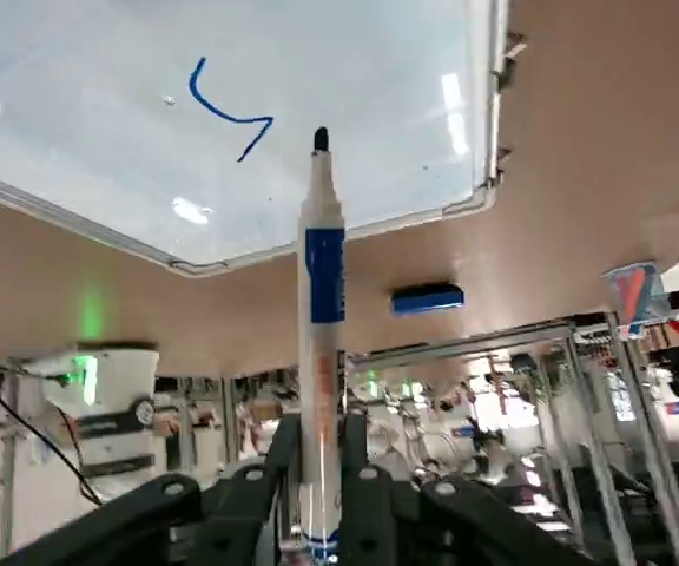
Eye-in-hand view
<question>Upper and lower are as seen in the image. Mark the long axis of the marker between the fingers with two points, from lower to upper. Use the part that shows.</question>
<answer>(320, 560) and (322, 127)</answer>
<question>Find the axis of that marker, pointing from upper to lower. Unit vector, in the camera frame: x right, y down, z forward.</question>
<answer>(-0.01, 1.00, 0.07)</answer>
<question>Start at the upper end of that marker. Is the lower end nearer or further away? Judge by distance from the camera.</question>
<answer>further away</answer>
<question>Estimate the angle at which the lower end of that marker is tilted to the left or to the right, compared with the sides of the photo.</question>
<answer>0°</answer>
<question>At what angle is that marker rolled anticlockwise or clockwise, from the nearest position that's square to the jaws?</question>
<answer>clockwise by 1°</answer>
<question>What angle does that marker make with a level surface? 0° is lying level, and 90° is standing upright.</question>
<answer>69°</answer>
